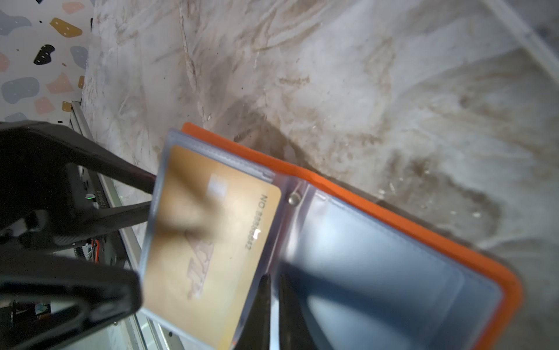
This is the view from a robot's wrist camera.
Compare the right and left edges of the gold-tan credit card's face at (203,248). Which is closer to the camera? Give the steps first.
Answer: Normal (right, down, forward): x=-0.20, y=0.14, z=-0.97
Result: The right edge
